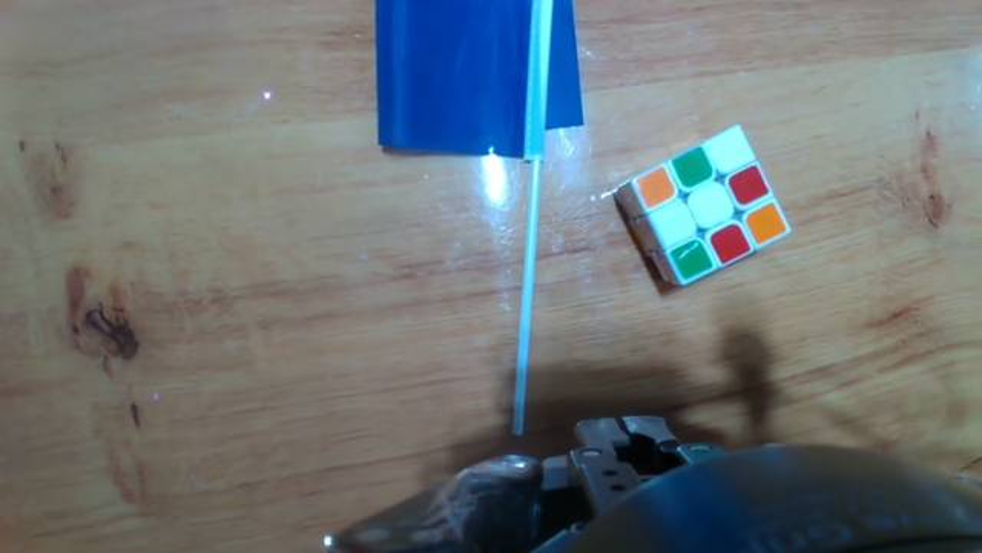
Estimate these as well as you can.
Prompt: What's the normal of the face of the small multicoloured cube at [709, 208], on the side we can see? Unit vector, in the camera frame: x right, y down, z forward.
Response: x=-0.07, y=0.04, z=-1.00

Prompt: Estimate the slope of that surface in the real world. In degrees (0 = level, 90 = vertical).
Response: 2 degrees

